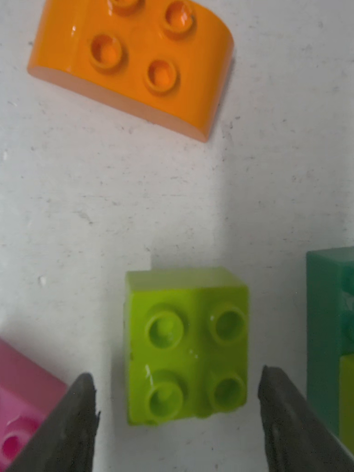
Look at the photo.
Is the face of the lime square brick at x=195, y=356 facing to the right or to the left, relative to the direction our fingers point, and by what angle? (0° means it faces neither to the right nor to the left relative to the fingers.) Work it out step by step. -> Normal (right, down, forward): (0.26, 0.12, -0.96)
Fingers: (-0.07, -0.53, 0.85)
Result: To the right by 11 degrees
